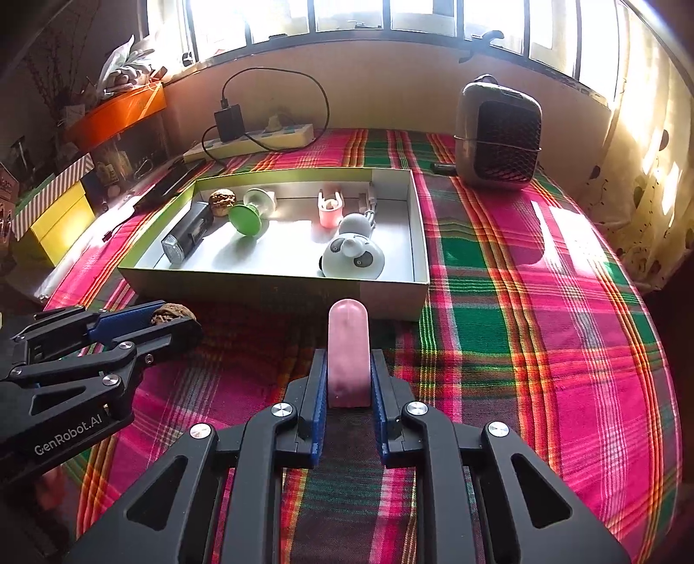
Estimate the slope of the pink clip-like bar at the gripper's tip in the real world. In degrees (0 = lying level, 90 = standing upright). 10°
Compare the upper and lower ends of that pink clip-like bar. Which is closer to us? The lower end
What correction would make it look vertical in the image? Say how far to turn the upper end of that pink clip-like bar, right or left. Turn it 1° right
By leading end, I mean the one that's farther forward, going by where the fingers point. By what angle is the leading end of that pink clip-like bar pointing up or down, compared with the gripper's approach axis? 44° up
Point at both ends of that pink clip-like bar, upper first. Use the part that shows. x=347, y=299 and x=349, y=407
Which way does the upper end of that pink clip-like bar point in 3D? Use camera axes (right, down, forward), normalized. [-0.02, -0.84, 0.54]
